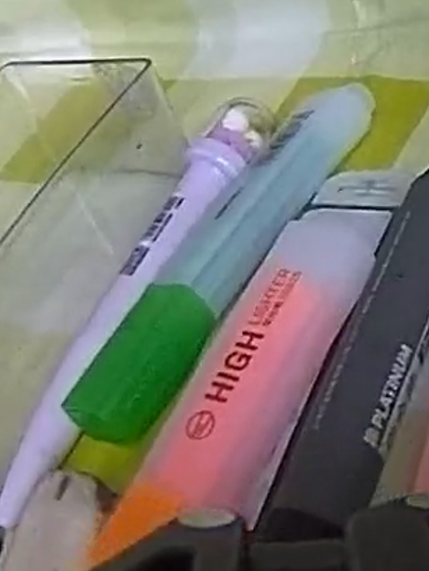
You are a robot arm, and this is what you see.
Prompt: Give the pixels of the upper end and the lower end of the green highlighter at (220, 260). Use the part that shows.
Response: (359, 84) and (93, 442)

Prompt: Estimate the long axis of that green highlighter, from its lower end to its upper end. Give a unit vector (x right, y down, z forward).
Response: (0.58, -0.75, 0.33)

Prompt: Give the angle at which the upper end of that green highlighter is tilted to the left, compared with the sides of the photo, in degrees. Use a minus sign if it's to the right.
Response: -37

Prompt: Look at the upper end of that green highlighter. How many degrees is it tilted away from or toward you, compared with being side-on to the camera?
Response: Away from me by 22 degrees

